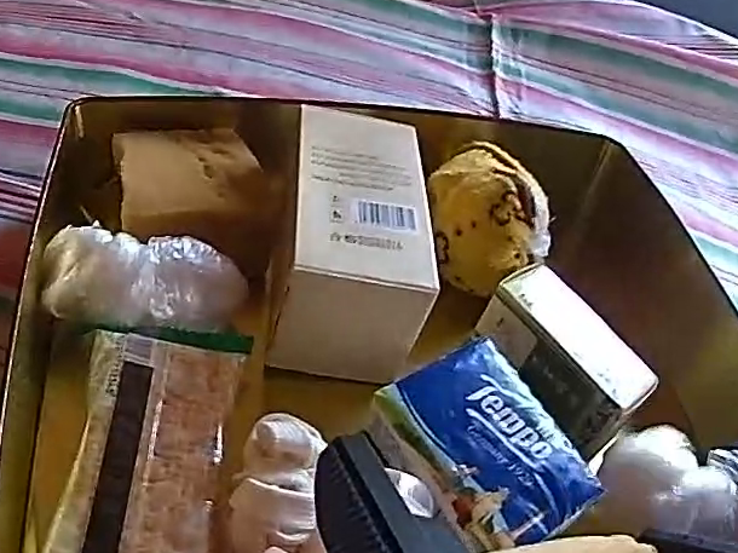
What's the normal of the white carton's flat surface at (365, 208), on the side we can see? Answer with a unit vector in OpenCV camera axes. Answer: [0.24, -0.69, -0.68]
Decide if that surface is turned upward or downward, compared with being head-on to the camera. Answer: Up
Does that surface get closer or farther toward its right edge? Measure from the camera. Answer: Farther
